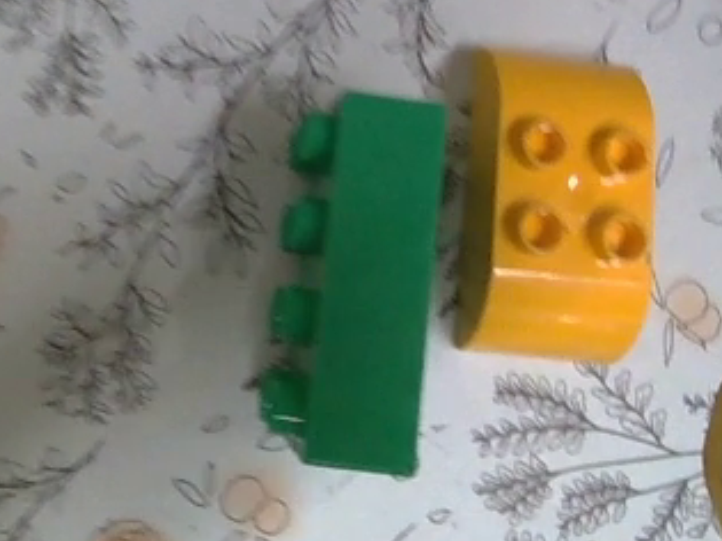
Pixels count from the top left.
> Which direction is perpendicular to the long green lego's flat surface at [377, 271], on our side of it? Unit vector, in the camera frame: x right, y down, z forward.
(0.11, -0.07, -0.99)
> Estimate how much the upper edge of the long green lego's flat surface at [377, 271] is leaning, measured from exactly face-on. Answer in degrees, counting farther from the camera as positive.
4
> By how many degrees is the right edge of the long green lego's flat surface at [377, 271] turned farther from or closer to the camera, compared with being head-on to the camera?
Farther from the camera by 7 degrees
